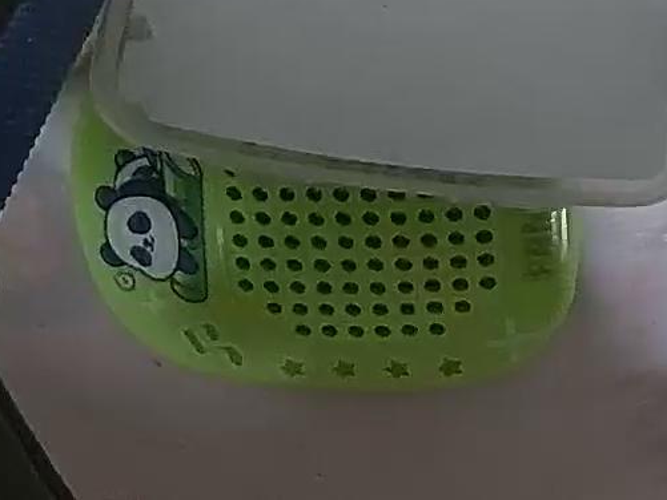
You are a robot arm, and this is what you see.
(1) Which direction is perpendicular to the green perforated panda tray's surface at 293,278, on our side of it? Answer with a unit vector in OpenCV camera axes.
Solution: x=-0.17, y=0.38, z=-0.91
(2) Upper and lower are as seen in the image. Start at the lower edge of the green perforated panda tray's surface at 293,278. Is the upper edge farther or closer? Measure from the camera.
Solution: closer
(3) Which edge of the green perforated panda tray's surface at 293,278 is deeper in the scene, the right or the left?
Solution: left
